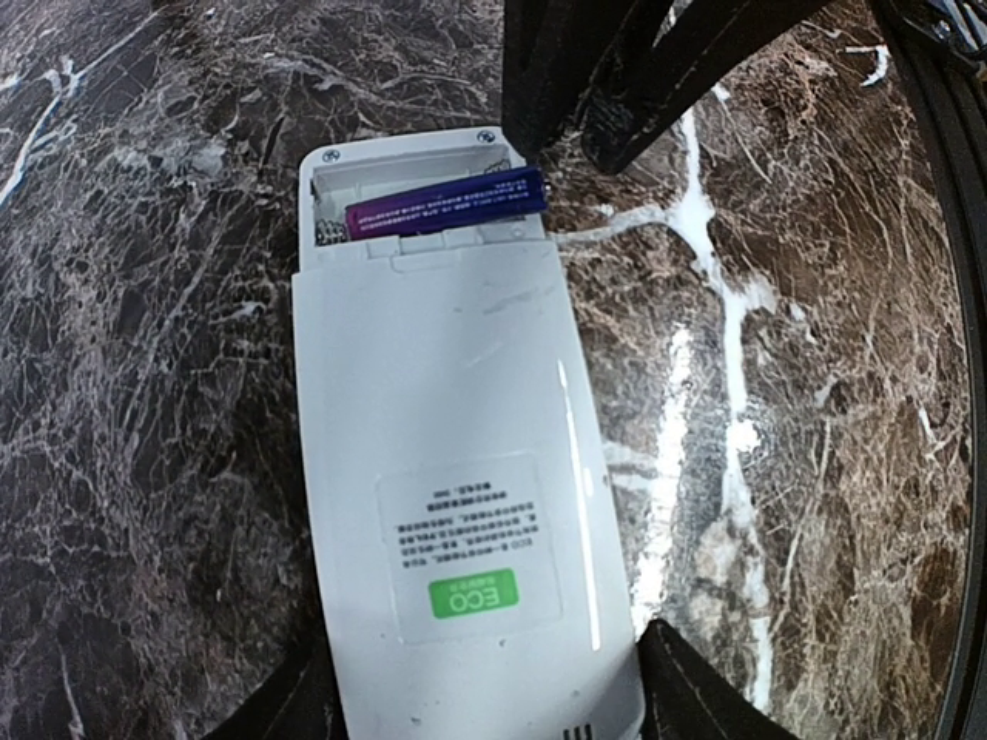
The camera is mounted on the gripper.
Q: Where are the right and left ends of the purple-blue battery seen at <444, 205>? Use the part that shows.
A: <543, 188> and <346, 227>
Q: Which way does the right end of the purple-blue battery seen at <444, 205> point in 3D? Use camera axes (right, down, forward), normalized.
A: x=0.98, y=-0.15, z=-0.09
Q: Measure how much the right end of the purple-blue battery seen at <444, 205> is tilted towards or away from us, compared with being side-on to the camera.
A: Towards by 7°.
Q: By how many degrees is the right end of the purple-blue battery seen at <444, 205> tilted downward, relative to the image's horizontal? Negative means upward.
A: -11
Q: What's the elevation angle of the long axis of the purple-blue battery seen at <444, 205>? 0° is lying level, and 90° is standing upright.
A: 12°.
